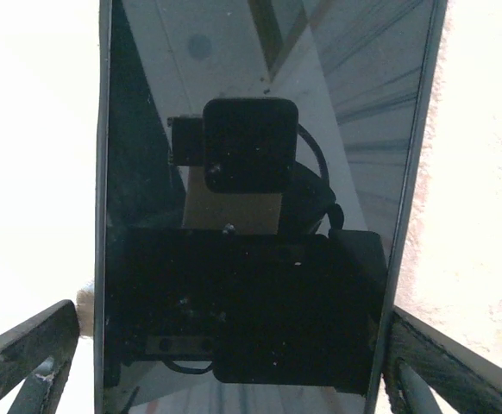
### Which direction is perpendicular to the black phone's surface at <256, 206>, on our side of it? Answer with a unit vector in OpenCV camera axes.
(0.06, 0.12, -0.99)

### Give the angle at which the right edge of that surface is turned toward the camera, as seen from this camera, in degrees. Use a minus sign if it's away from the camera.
-5

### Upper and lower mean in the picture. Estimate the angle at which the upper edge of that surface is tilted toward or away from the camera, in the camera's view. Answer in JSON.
{"direction": "toward", "degrees": 7}

